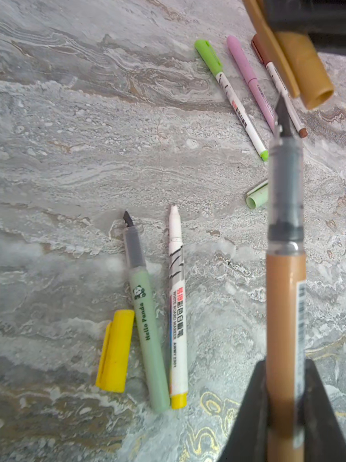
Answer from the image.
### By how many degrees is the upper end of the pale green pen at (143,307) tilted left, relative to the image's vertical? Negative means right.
10

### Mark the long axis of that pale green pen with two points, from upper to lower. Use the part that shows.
(126,211) and (163,413)

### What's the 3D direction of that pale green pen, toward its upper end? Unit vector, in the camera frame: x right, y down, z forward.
(-0.21, -0.93, 0.31)

